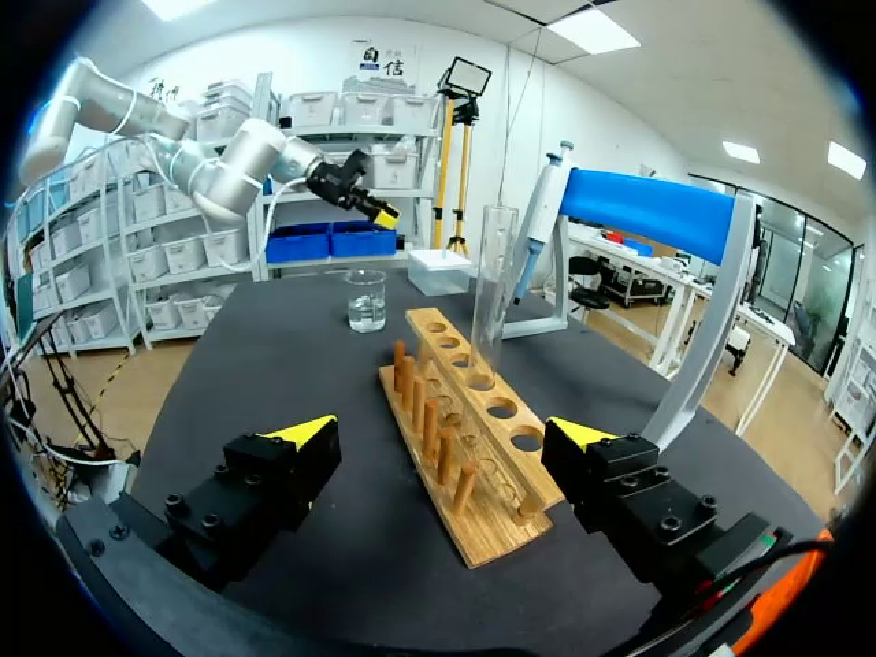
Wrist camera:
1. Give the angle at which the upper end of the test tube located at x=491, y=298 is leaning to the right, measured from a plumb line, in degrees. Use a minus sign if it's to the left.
-1
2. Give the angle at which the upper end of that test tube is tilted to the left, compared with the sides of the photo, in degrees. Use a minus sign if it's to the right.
-7
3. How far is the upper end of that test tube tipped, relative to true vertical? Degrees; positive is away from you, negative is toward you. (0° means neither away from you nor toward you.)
-5
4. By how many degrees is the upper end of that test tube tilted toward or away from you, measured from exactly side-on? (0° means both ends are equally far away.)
toward by 28°
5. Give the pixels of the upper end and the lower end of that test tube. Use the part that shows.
x=501, y=205 and x=479, y=390
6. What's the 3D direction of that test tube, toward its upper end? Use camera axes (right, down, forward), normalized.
x=0.02, y=-0.85, z=-0.53
